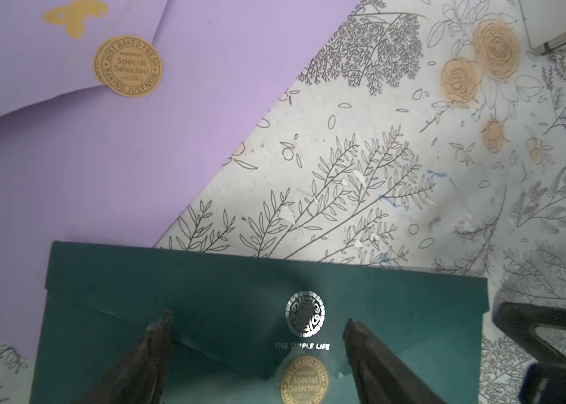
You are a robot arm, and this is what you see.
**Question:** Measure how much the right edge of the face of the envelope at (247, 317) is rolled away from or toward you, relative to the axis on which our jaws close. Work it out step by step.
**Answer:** Normal (right, down, forward): x=0.32, y=-0.06, z=-0.95
Line between the fingertips: x=0.99, y=0.00, z=0.13
Result: away by 11 degrees

